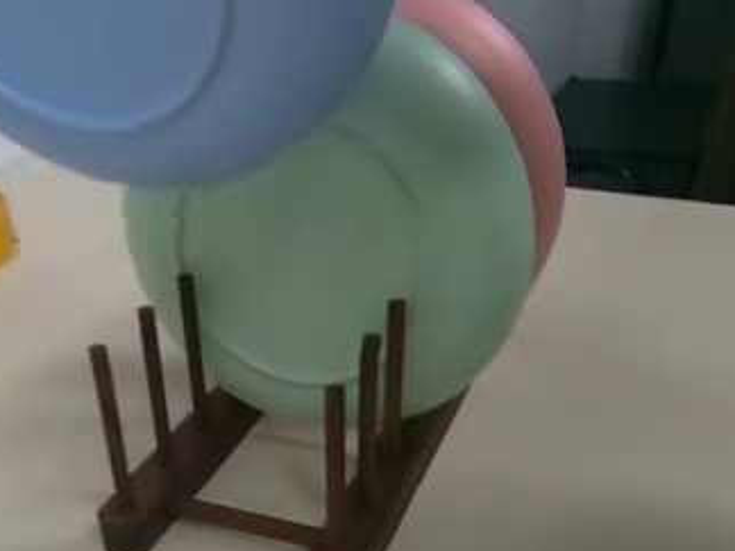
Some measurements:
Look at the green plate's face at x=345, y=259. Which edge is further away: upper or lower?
The lower edge
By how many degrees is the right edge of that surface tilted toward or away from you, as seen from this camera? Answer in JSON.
{"direction": "toward", "degrees": 15}
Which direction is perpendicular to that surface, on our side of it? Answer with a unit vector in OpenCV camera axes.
[-0.23, 0.32, -0.92]
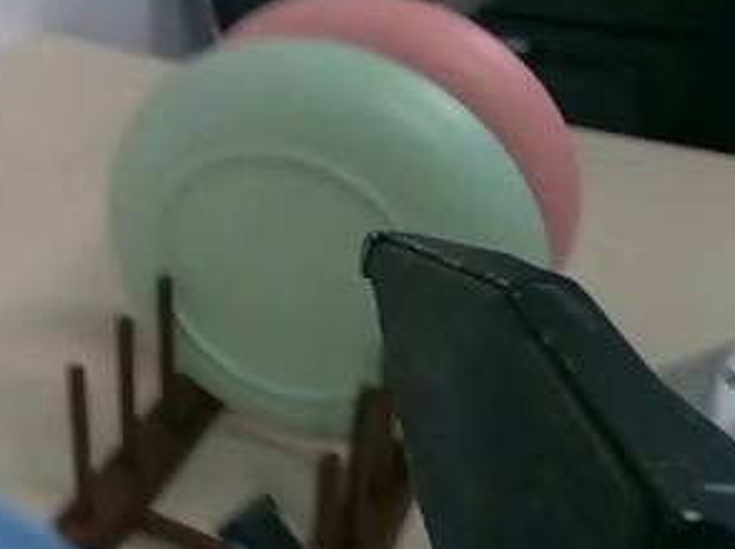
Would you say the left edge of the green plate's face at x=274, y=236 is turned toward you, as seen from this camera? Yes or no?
No
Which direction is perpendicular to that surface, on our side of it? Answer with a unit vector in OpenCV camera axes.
[-0.24, 0.47, -0.85]
